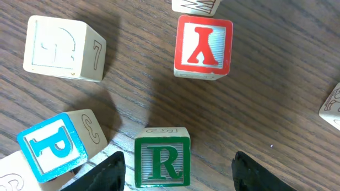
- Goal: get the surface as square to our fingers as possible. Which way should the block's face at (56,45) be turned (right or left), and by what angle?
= turn it 1 deg left
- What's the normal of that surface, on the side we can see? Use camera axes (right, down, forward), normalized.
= (-0.02, 0.00, -1.00)
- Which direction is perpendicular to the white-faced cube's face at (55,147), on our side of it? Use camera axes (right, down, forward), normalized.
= (-0.01, -0.01, -1.00)
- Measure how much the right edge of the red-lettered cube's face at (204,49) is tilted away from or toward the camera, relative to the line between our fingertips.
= 2 deg away
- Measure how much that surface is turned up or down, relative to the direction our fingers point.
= 24 deg up
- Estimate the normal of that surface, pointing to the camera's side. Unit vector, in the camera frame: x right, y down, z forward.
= (-0.01, 0.01, -1.00)
